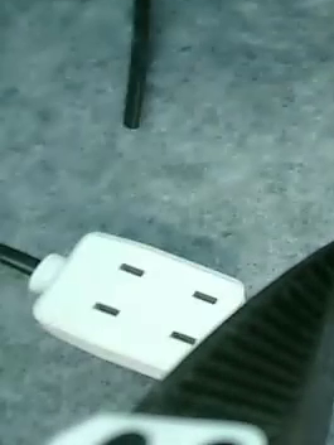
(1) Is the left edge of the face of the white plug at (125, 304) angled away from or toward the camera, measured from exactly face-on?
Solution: Away from the camera
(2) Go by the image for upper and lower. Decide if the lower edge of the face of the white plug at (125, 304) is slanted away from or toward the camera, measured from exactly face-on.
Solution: Toward the camera
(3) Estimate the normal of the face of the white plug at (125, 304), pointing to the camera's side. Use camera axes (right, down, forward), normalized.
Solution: x=-0.19, y=-0.36, z=-0.91
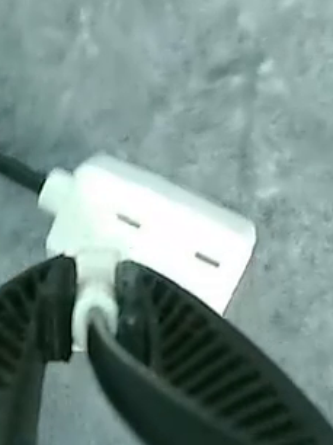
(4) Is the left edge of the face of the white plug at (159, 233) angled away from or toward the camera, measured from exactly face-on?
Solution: Away from the camera
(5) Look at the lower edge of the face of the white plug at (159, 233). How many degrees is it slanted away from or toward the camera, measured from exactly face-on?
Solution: Away from the camera by 9 degrees
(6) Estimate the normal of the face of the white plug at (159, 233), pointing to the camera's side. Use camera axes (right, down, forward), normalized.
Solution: x=-0.18, y=0.14, z=-0.97
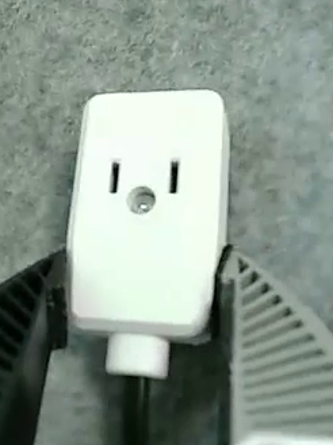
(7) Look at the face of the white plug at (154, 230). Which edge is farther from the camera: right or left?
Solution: The left edge
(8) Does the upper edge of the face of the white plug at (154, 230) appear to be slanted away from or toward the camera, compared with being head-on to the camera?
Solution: Away from the camera
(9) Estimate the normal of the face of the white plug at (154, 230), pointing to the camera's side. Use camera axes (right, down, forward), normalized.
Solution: x=-0.19, y=-0.23, z=-0.95
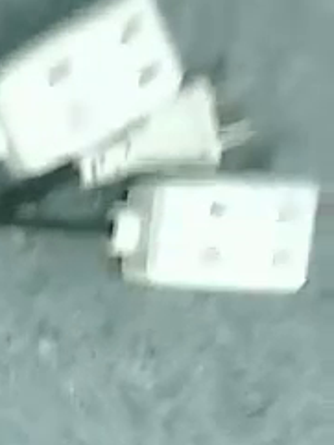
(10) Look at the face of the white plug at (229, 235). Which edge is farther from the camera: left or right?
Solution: The right edge
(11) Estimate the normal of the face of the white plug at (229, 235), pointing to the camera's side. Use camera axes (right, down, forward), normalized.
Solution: x=0.41, y=0.02, z=-0.91
